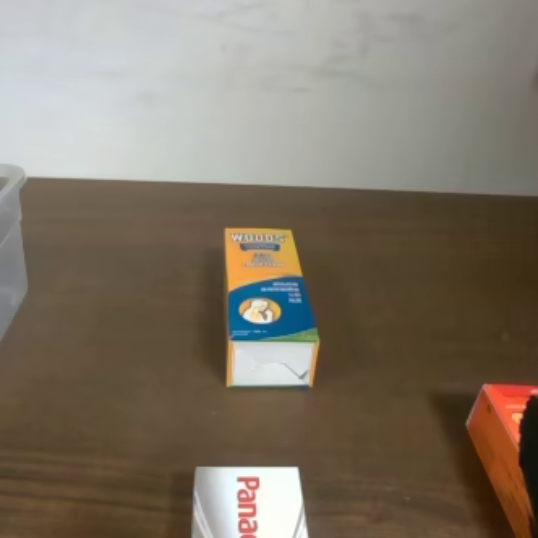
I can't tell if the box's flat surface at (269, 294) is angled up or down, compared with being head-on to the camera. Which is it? up
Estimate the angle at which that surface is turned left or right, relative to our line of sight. 4 deg right
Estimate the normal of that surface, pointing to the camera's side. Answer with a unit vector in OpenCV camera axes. x=0.04, y=-0.83, z=-0.56
